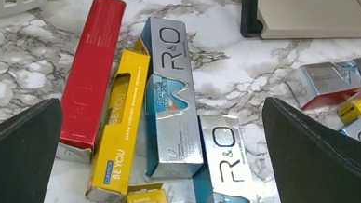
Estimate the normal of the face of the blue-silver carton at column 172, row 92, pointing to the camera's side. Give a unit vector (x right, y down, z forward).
x=0.29, y=-0.46, z=-0.84
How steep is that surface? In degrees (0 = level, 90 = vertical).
2 degrees
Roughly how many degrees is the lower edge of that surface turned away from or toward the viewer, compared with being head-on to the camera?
toward by 30 degrees
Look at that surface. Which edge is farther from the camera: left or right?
right
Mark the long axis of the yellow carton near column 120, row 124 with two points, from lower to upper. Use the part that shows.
column 104, row 202 and column 135, row 51
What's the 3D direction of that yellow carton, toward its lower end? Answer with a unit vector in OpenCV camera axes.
x=-0.08, y=0.84, z=-0.54
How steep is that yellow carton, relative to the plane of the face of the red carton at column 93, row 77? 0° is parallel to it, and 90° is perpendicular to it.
3 degrees
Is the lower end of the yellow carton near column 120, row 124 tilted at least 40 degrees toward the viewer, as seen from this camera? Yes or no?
no
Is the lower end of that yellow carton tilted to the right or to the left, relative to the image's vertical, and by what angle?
left by 12 degrees
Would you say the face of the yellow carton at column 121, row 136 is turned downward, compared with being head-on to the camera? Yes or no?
no
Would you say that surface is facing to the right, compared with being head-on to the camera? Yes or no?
yes
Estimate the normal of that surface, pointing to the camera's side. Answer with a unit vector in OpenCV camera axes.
x=0.31, y=-0.45, z=-0.84
